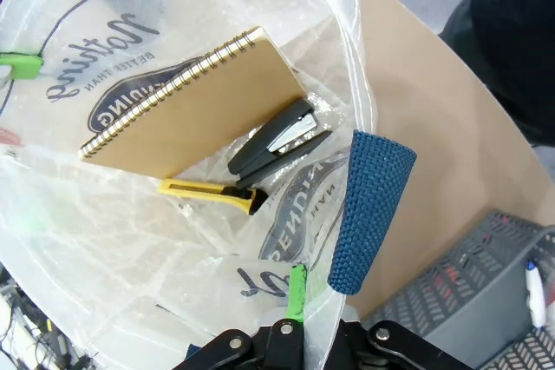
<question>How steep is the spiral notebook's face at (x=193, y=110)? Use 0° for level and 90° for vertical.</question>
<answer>74°</answer>
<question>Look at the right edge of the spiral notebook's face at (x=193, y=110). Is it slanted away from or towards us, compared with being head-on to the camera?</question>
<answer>away from us</answer>
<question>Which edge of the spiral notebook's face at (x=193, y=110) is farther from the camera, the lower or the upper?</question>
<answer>the lower edge</answer>
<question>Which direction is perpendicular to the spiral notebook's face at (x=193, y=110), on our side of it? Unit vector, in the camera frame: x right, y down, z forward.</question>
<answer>x=0.35, y=0.91, z=-0.23</answer>
